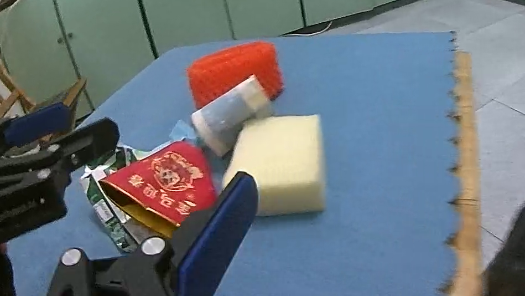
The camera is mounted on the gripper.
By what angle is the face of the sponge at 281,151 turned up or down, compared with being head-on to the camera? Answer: up by 51 degrees
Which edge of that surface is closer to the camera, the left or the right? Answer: right
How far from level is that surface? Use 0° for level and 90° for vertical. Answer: 1 degree
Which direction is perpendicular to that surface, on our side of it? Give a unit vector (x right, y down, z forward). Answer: x=-0.26, y=-0.76, z=-0.60
